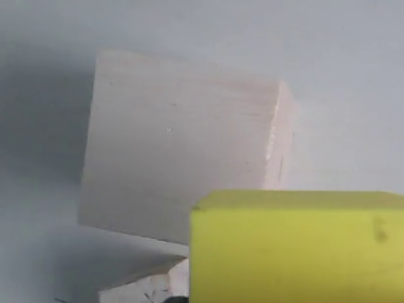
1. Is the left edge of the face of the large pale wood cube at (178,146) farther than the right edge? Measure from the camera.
yes
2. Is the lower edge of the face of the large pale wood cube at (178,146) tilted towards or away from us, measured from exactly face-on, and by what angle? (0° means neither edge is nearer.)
2 deg towards
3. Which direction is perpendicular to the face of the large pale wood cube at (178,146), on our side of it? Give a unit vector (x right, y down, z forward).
x=-0.28, y=-0.03, z=-0.96
